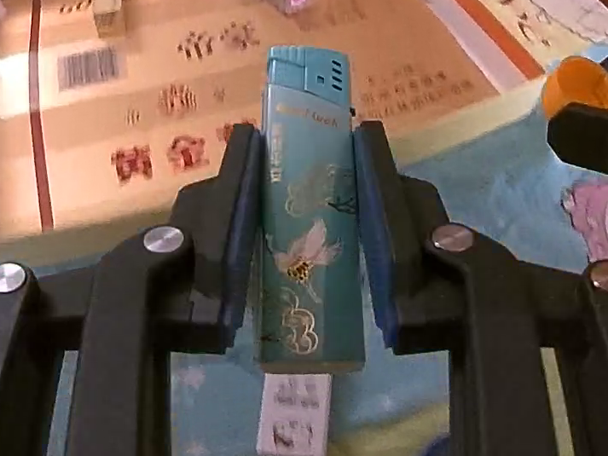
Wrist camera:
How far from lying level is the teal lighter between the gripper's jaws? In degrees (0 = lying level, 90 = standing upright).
16°
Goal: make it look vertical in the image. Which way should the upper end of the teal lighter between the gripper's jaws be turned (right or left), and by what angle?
turn it 1° right
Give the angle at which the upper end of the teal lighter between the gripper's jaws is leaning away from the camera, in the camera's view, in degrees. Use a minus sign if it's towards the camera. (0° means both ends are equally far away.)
14
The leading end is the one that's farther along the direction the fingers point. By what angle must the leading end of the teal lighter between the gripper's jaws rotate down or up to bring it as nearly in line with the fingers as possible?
turn it 39° down
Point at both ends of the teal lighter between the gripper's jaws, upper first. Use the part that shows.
(308, 46) and (314, 375)
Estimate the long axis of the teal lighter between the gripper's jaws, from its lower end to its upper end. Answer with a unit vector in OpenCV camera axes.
(-0.01, -0.98, 0.19)
